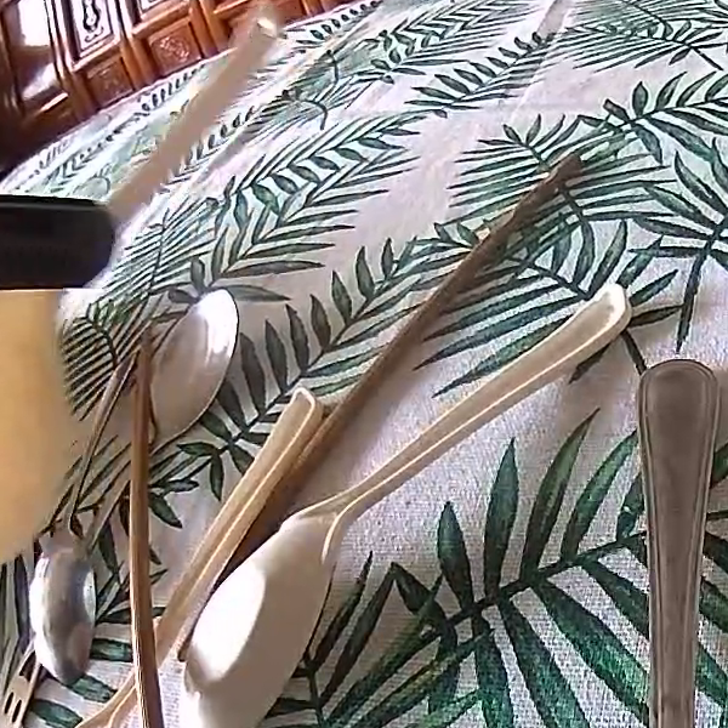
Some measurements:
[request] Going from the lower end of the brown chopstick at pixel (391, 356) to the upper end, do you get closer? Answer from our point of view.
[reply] no
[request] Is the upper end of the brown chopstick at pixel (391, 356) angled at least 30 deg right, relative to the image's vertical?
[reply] yes
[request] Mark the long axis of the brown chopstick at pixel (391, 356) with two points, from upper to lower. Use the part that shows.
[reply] (580, 155) and (228, 578)
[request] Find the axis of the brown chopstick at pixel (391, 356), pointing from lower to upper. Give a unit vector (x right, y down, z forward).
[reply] x=0.59, y=-0.70, z=0.41
